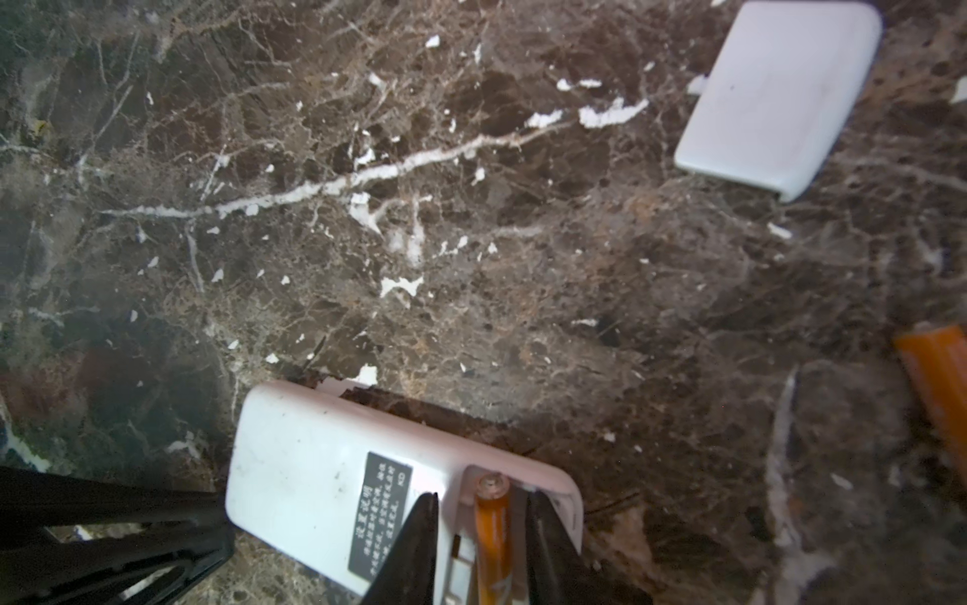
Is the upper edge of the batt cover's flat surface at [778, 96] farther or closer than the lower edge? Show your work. Normal (right, down, forward): [-0.40, -0.14, -0.91]
Result: Farther
